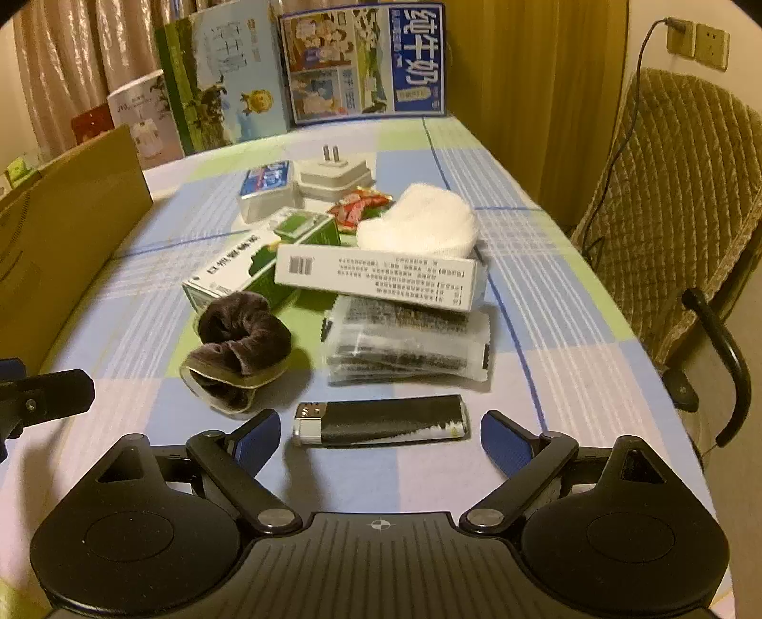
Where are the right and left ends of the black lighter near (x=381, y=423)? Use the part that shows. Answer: (x=470, y=419) and (x=292, y=424)
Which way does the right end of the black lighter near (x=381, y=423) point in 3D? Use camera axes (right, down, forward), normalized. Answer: [1.00, -0.05, -0.05]
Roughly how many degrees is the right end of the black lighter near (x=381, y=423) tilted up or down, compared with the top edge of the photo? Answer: up by 2 degrees
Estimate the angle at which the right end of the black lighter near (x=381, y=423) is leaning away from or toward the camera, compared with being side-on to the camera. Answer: toward by 4 degrees
